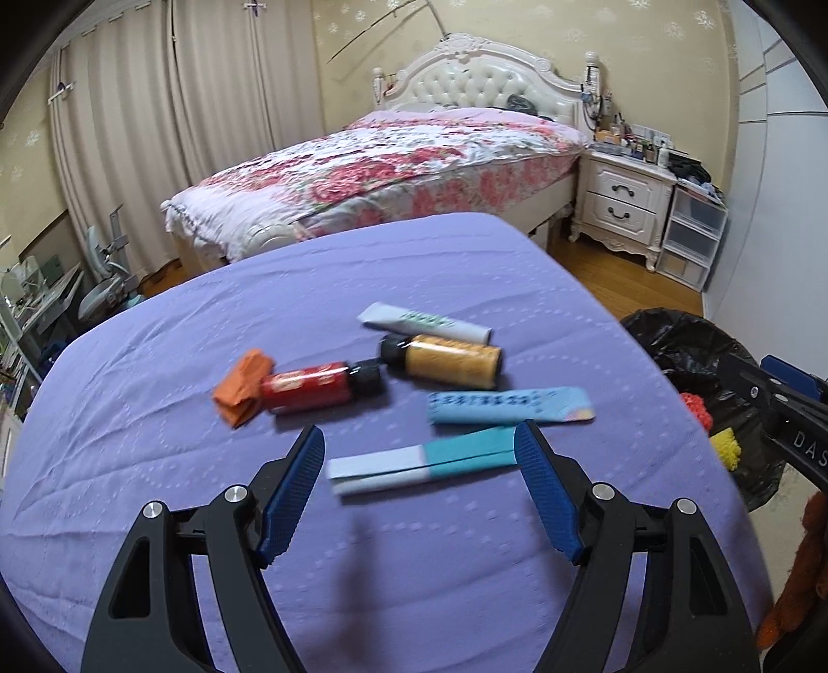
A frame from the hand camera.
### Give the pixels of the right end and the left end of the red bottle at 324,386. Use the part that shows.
388,373 and 259,398

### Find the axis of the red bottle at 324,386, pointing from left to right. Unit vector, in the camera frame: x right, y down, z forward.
(0.97, -0.19, 0.15)

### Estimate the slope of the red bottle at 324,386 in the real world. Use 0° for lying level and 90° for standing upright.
3 degrees.

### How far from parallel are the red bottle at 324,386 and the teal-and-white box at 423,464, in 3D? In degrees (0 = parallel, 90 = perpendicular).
2 degrees.

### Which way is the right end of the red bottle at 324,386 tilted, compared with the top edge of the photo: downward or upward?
Up.

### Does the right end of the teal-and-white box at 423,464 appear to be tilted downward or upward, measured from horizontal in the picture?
Up.

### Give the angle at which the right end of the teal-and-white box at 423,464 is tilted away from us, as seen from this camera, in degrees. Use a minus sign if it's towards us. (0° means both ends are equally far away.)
6

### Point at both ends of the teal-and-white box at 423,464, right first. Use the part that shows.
519,440 and 327,480

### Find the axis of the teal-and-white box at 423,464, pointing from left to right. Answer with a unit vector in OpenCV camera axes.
(0.98, -0.16, 0.14)

